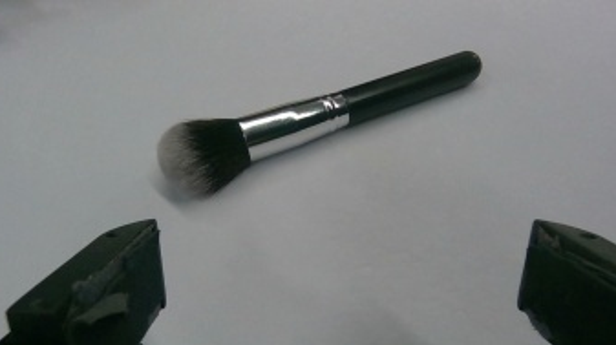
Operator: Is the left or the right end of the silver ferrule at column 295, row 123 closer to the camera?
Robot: the left end
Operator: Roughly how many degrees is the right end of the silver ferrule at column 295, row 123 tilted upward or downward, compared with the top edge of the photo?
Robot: upward by 15 degrees
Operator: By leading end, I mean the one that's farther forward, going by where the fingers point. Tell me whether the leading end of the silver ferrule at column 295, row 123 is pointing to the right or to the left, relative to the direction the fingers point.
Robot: to the right
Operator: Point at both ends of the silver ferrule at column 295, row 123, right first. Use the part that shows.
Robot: column 347, row 109 and column 244, row 137
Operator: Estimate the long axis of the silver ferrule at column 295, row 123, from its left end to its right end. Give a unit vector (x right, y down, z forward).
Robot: x=0.92, y=-0.28, z=0.26
